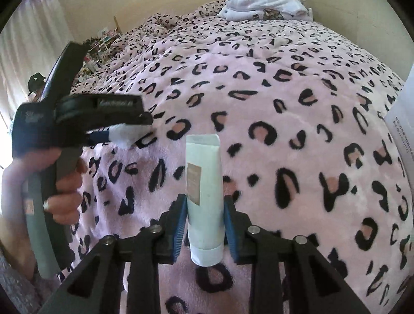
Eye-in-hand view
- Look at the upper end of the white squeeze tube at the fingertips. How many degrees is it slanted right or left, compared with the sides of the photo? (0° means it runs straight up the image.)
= left by 2 degrees
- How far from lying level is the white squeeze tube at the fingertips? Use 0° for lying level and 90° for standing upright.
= 31 degrees
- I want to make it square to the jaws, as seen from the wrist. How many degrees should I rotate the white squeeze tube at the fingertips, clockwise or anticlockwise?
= turn it clockwise by 2 degrees
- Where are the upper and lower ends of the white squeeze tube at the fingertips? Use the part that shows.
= column 203, row 134 and column 207, row 266
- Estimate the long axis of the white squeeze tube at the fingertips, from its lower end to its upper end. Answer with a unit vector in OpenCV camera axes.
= [-0.03, -1.00, -0.03]
